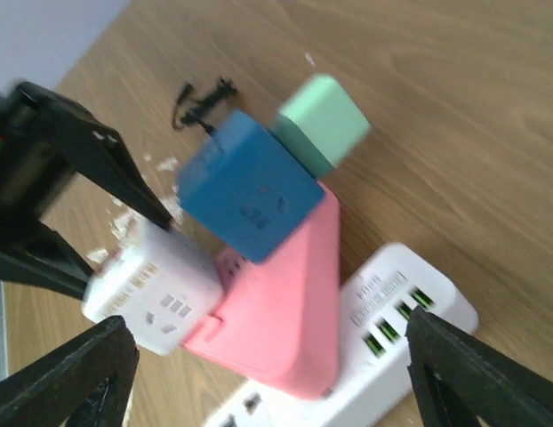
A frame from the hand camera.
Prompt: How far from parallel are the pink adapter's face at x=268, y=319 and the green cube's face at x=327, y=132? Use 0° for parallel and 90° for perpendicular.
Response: 81°

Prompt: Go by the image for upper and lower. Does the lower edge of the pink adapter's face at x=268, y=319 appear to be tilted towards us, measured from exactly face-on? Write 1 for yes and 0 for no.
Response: 1

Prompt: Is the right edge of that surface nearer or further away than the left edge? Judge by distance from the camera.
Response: nearer

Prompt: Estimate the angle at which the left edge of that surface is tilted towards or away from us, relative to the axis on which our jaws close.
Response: away by 38°

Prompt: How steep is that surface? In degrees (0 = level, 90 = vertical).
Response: 19°

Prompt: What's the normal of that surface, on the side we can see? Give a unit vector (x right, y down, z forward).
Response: [-0.61, -0.56, -0.56]

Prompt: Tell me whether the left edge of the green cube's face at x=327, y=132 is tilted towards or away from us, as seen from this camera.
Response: towards

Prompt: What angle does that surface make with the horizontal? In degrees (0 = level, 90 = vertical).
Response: 62°

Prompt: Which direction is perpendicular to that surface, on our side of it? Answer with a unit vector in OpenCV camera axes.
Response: [0.30, 0.30, -0.91]

